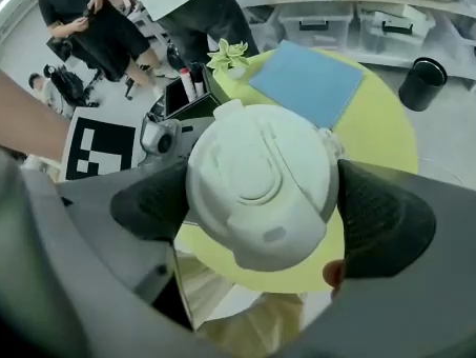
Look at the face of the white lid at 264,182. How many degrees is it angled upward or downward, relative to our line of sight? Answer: 2° downward
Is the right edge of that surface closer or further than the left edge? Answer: closer
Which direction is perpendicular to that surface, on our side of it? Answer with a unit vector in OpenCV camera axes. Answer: [-0.32, 0.01, -0.95]
